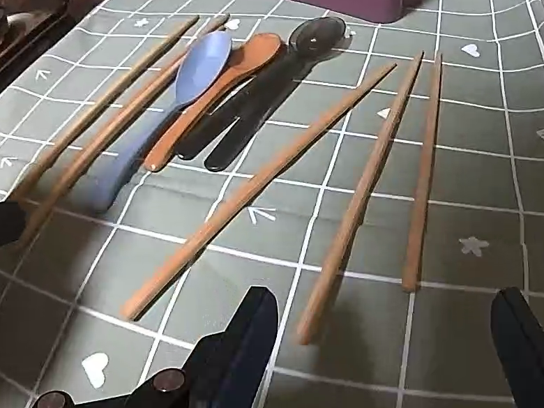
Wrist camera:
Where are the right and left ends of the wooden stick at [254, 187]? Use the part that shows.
[395, 62] and [123, 319]
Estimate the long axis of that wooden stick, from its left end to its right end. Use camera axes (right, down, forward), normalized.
(0.63, -0.63, 0.46)
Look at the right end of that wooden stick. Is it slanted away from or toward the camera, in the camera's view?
Away.
